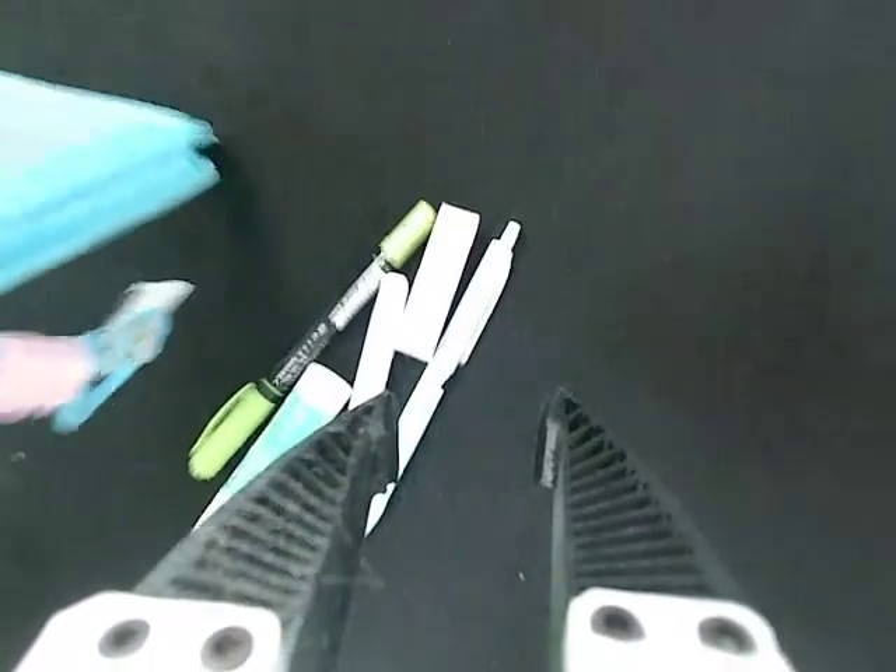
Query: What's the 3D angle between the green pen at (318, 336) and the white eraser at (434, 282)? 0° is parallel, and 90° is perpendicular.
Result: 24°
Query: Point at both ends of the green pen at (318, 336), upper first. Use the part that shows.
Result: (436, 210) and (189, 473)
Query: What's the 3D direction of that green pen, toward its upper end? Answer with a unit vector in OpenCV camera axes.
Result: x=0.67, y=-0.74, z=0.08
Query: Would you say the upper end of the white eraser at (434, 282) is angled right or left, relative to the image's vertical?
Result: right
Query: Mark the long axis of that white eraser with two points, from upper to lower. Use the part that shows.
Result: (460, 207) and (409, 356)
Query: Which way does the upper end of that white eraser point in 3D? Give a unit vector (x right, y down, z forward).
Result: x=0.32, y=-0.95, z=0.02
